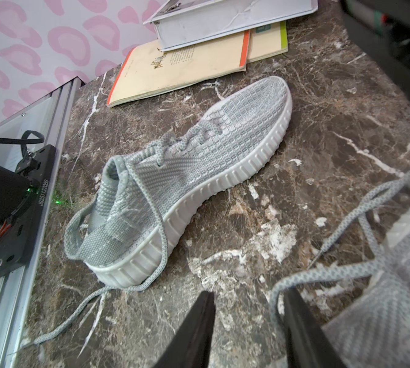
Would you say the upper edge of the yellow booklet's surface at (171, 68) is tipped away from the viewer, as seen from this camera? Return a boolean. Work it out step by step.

Normal (right, down, forward): x=-0.45, y=-0.45, z=-0.78
Result: true

